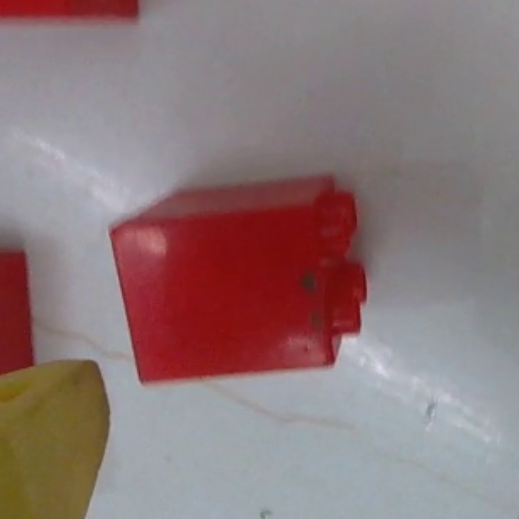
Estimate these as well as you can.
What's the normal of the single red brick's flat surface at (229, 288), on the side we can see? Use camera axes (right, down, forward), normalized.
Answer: (-0.23, 0.29, -0.93)
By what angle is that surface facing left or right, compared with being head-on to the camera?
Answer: 16 degrees left
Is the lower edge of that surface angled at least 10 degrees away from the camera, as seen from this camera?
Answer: yes
